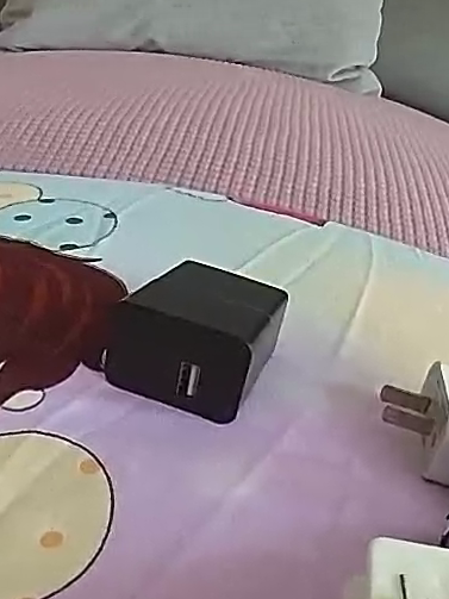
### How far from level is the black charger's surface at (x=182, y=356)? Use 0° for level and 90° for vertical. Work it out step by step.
Normal (right, down, forward): x=-0.32, y=0.27, z=-0.91
Up: x=0.17, y=-0.87, z=-0.45
Result: 83°

